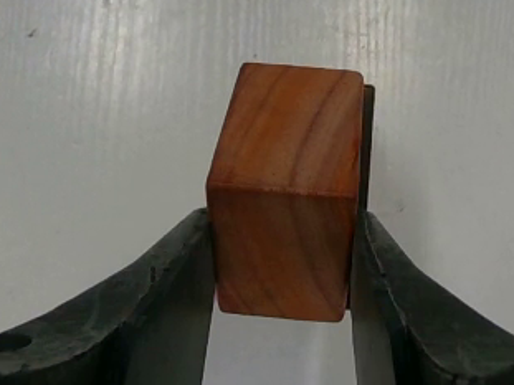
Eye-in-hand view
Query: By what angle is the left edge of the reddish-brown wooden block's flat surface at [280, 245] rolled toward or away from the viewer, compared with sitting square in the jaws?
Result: Away from the viewer by 3 degrees
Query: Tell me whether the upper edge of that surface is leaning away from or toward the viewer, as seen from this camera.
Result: Toward the viewer
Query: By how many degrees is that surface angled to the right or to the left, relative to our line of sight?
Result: To the left by 8 degrees
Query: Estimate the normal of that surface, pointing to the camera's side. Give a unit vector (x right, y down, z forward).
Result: (-0.12, 0.69, -0.71)
